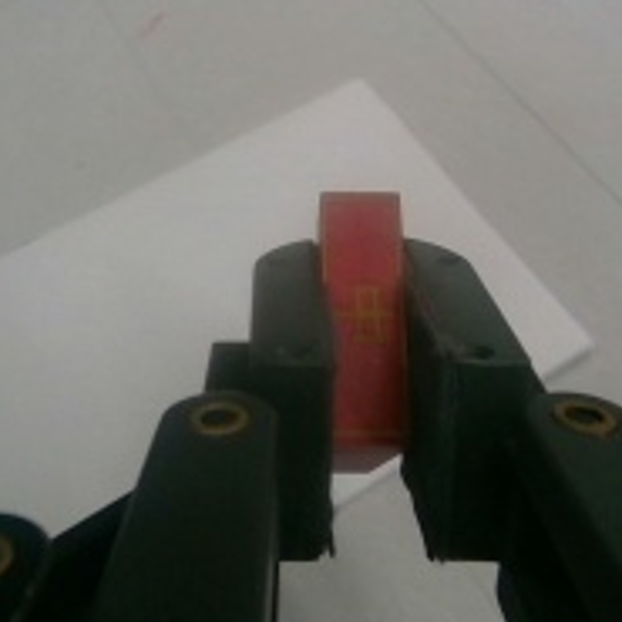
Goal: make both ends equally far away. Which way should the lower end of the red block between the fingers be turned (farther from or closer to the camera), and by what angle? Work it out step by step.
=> Ends: lower [375, 472]; upper [360, 191]
Axis, upper to lower (right, down, forward): (0.01, 0.91, -0.41)
Result: Turn it 24 degrees farther from the camera.
